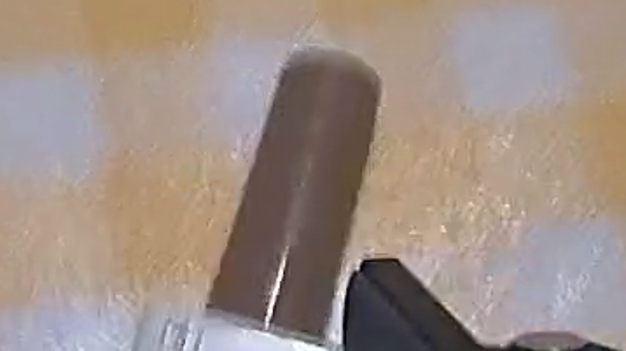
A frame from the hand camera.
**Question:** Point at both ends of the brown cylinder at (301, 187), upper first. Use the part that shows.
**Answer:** (338, 50) and (262, 324)

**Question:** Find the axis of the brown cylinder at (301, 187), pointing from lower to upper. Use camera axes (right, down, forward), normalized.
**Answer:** x=0.24, y=-0.88, z=0.40

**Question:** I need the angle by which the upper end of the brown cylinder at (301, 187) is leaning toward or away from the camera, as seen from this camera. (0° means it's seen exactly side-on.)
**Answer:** 23° away from the camera

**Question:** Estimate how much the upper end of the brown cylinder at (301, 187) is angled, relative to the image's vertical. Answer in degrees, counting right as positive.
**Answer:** 16

